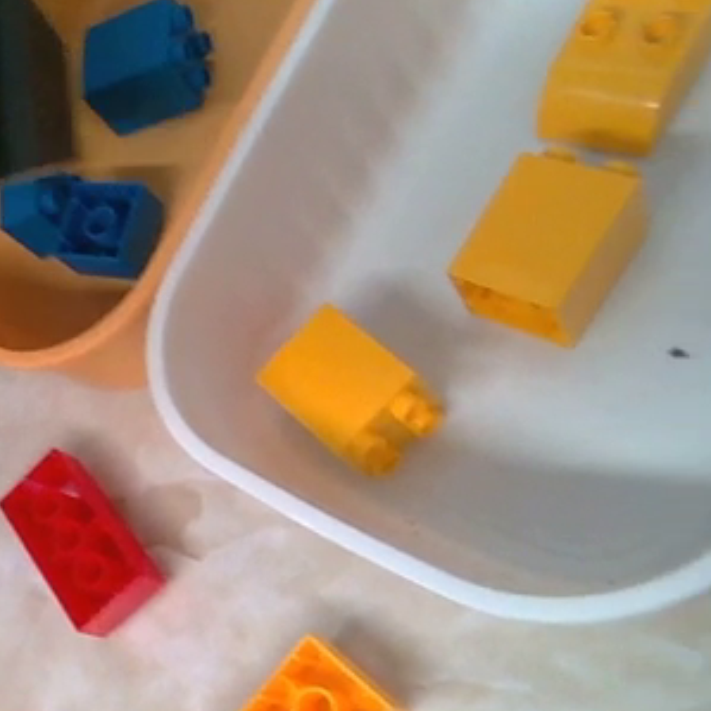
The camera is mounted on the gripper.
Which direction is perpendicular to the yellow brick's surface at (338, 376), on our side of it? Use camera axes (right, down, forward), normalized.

(-0.31, -0.35, -0.89)

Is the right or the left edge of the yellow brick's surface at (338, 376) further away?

left

